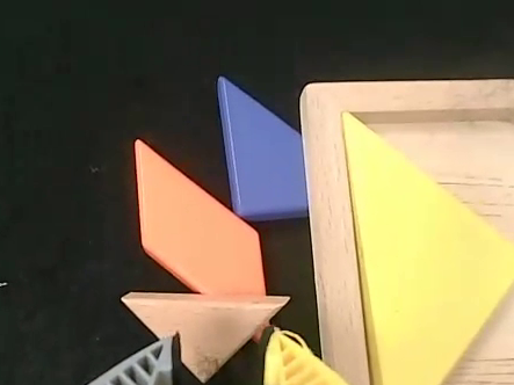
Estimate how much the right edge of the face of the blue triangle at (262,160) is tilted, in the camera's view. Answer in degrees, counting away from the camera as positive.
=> 7
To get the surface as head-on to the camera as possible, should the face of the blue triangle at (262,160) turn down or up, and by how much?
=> Turn it 25° down.
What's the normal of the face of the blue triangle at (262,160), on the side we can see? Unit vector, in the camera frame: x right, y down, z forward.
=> (0.10, -0.37, -0.92)
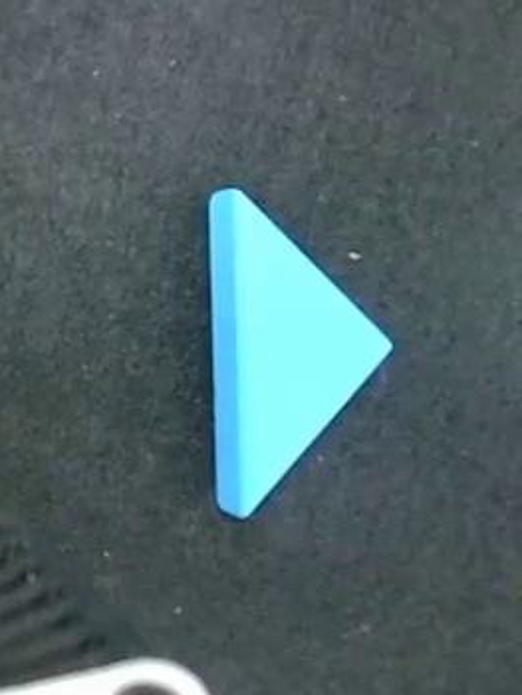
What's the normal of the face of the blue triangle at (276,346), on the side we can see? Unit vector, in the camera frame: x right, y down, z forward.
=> (0.45, 0.08, -0.89)
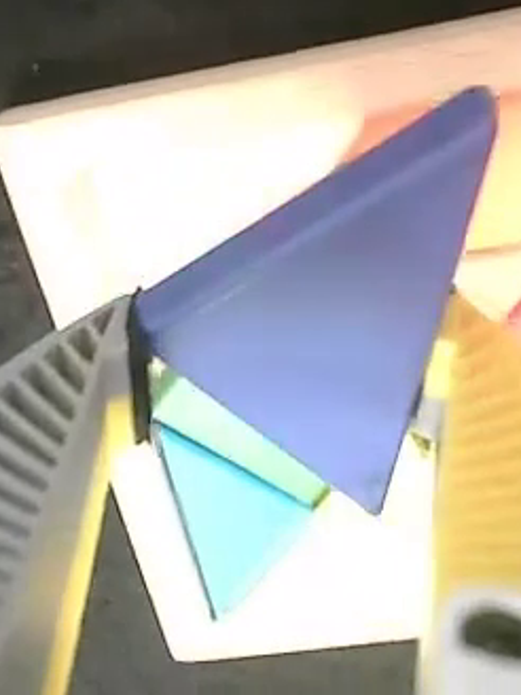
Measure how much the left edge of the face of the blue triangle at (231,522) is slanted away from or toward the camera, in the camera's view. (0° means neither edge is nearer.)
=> 0°.
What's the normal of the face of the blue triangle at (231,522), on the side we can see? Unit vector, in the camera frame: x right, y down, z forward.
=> (0.02, 0.61, -0.79)
